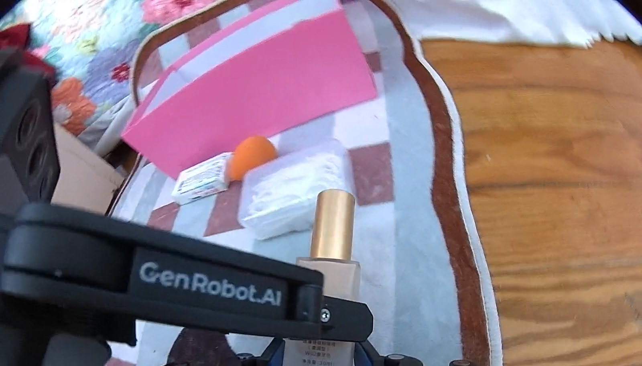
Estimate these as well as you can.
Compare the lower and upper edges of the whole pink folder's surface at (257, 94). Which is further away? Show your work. Normal (right, down, forward): x=0.06, y=0.73, z=-0.68
Result: Lower
